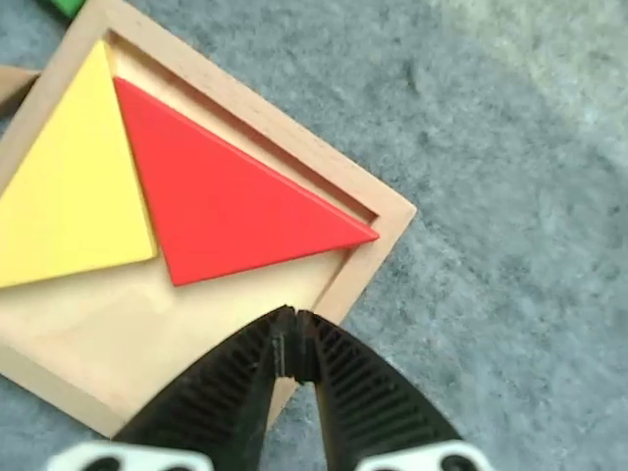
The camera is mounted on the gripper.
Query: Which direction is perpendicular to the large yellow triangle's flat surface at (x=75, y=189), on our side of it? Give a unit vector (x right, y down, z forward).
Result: x=0.03, y=0.08, z=-1.00
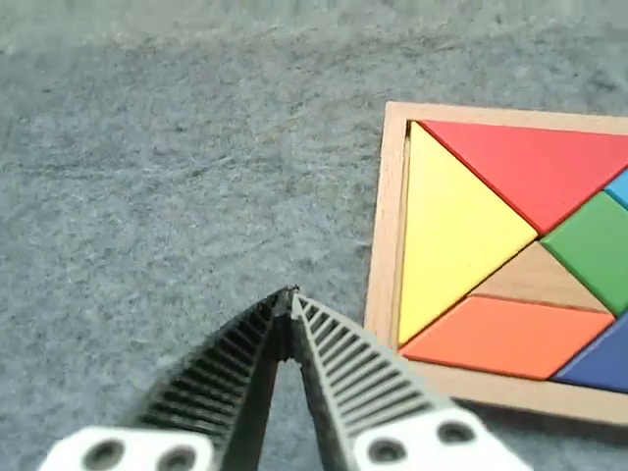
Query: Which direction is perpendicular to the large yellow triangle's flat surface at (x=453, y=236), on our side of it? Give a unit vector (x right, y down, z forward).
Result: x=-0.11, y=-0.40, z=-0.91
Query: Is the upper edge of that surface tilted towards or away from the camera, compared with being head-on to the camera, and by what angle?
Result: away from the camera by 23°
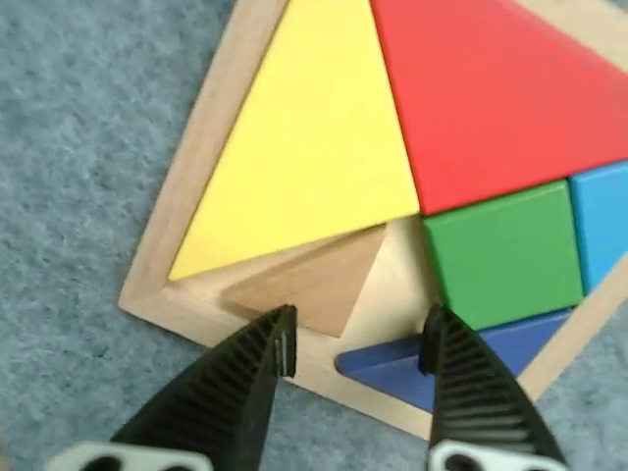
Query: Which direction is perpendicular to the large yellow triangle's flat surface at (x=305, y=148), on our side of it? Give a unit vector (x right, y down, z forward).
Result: x=-0.04, y=0.38, z=-0.93
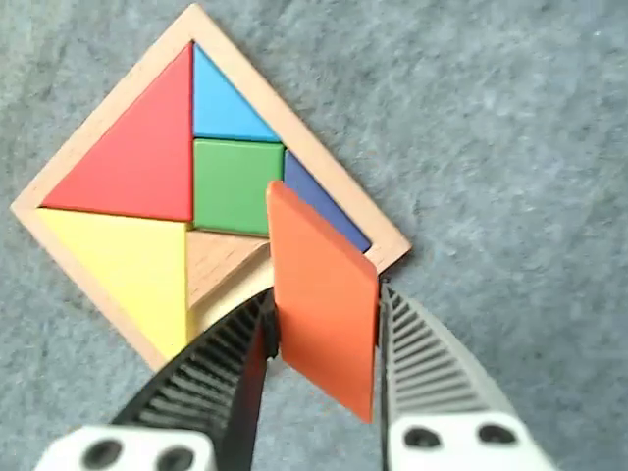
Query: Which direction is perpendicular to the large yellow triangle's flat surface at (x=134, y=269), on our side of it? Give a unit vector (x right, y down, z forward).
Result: x=-0.18, y=0.18, z=-0.97
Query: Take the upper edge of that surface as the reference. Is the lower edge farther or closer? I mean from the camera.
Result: farther
